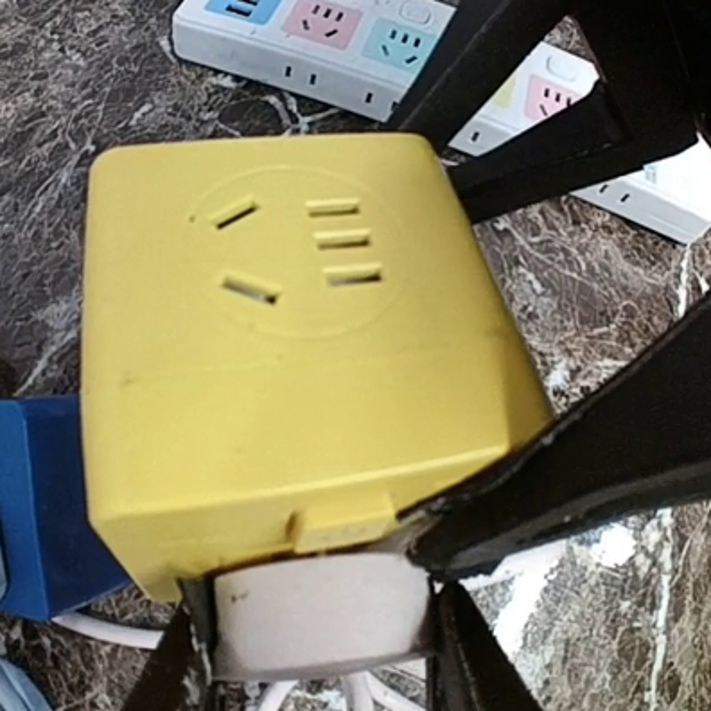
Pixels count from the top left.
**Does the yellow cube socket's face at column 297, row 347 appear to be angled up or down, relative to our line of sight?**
up

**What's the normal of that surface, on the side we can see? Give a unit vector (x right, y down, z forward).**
[0.18, -0.50, -0.85]

